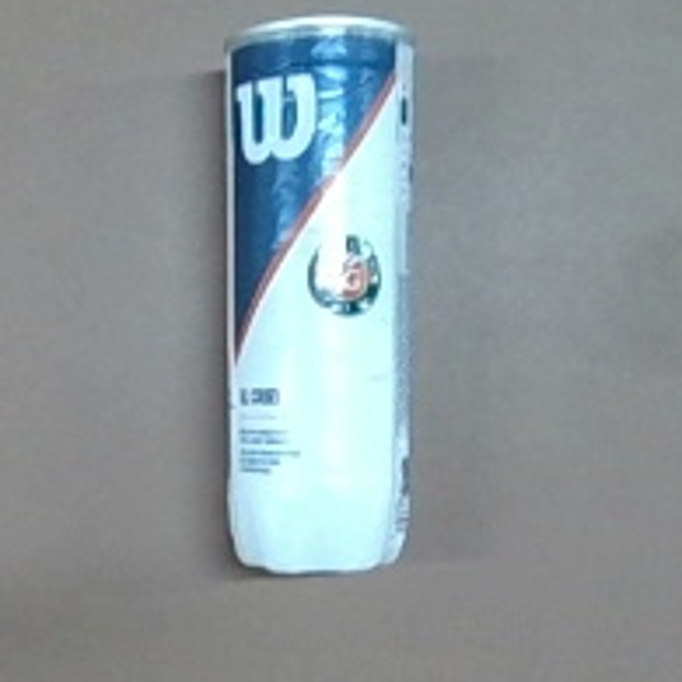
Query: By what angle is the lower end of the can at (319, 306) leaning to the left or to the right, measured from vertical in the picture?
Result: 0°.
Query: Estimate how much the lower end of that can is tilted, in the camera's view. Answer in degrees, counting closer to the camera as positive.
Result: 3
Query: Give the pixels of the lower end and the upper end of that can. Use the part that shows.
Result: (317, 571) and (320, 18)
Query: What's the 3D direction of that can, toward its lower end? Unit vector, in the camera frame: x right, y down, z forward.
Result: [0.00, 1.00, -0.02]
